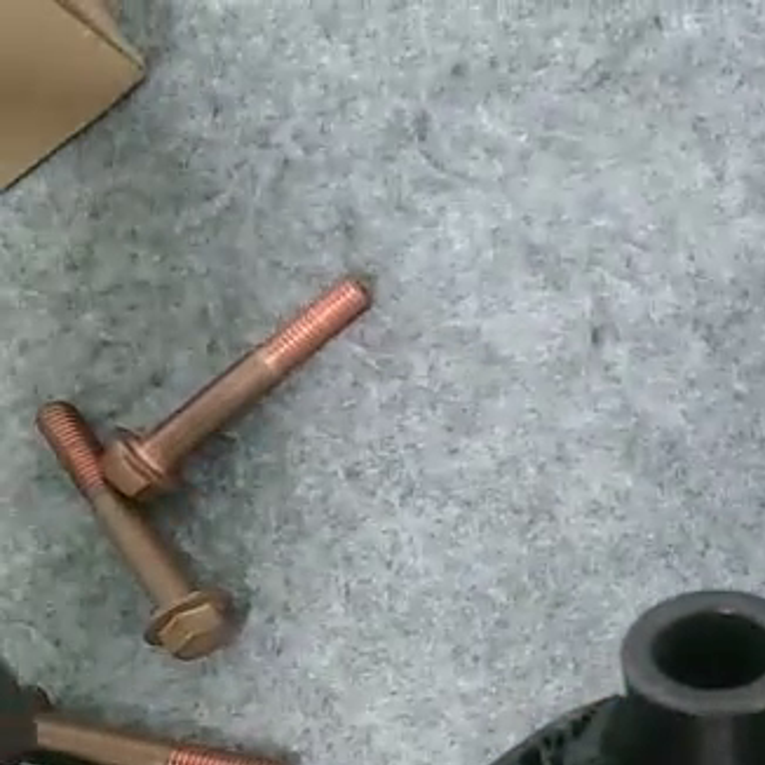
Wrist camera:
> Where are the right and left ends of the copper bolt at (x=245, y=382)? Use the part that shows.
(x=364, y=285) and (x=117, y=487)
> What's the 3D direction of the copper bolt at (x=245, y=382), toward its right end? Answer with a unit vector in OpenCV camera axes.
x=0.75, y=-0.66, z=-0.04
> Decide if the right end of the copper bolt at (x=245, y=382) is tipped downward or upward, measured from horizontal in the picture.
Up
